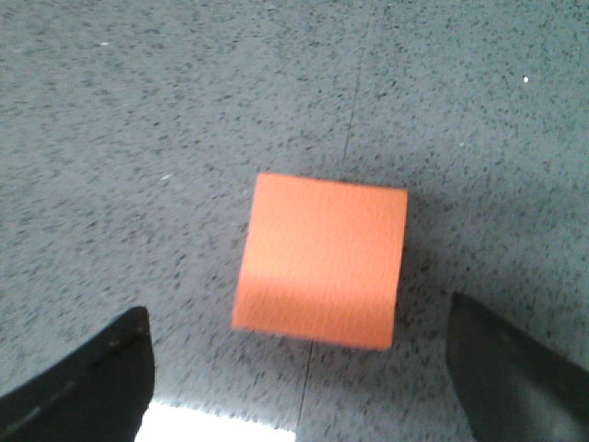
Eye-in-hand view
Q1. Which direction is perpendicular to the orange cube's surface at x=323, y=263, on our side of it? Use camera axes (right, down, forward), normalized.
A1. [-0.04, -0.24, -0.97]

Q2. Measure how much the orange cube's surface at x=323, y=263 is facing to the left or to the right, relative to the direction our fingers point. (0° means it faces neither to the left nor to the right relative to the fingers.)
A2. 2 degrees to the left

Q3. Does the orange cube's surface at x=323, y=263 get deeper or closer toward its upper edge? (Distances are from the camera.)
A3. Deeper

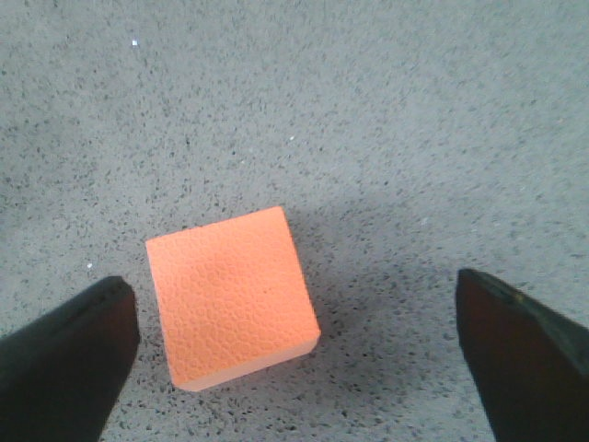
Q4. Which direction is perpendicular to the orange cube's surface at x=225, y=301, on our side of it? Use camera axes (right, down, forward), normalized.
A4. [0.09, -0.38, -0.92]

